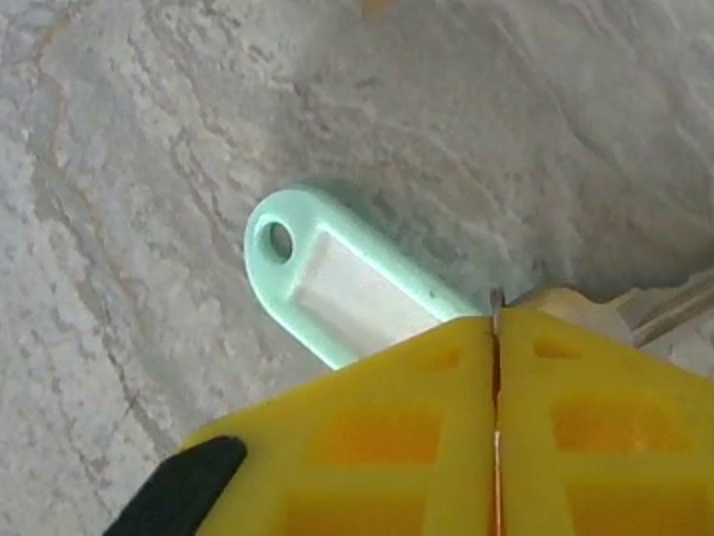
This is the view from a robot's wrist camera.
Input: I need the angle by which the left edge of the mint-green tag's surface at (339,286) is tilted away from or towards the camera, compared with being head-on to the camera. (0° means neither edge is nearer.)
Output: away from the camera by 24 deg
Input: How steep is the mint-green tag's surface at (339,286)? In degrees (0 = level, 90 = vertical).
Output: 4 deg
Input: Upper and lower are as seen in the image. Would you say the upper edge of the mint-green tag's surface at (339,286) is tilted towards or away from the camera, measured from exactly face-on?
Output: towards the camera
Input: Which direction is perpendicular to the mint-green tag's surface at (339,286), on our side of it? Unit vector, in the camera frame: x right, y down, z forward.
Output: [-0.36, 0.34, -0.87]
